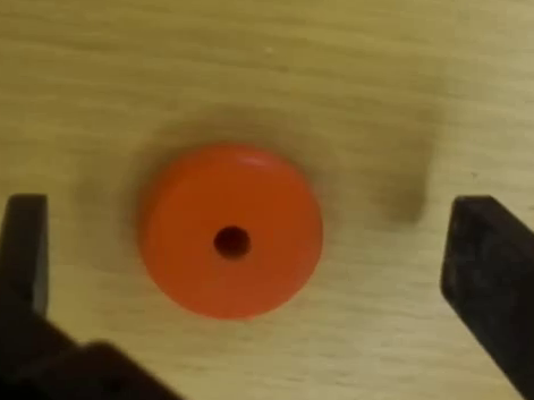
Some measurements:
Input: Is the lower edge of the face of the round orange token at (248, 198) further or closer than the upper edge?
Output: further
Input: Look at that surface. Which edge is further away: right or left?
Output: the right edge
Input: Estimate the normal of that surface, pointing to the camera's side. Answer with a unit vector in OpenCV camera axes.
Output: [0.17, 0.34, -0.93]
